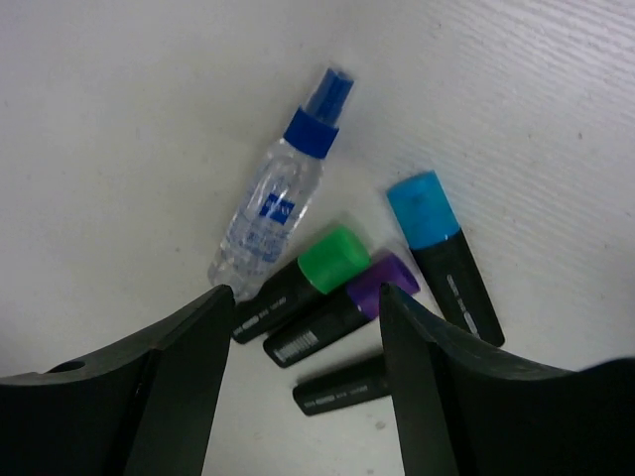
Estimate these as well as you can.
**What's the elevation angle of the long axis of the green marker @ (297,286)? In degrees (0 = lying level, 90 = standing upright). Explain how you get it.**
Ends: right (360,241); left (231,334)
Axis, left to right (right, down, forward): (0.72, -0.56, -0.41)
Up: (-0.22, 0.36, -0.91)
Result: 1 degree

